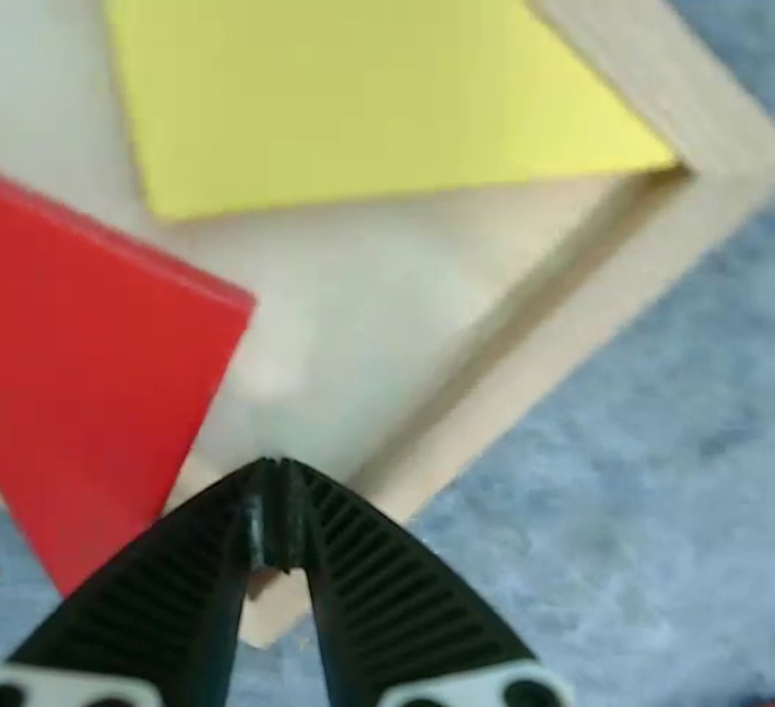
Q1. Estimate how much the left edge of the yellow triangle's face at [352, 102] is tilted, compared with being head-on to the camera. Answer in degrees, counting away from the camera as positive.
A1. -1

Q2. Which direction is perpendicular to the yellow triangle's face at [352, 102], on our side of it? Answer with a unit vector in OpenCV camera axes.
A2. [0.06, 0.45, -0.89]

